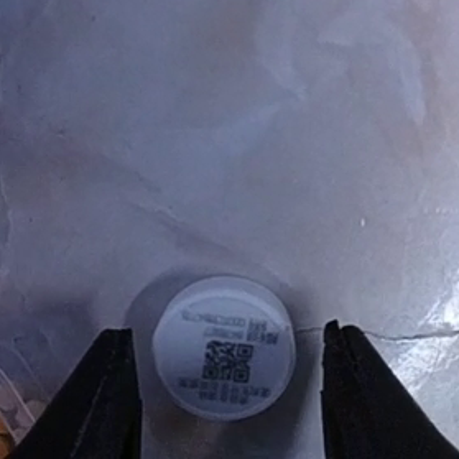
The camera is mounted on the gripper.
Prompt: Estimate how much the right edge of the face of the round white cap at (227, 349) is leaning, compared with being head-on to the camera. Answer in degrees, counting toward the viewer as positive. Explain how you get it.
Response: Normal (right, down, forward): x=-0.07, y=0.01, z=-1.00
Result: 4

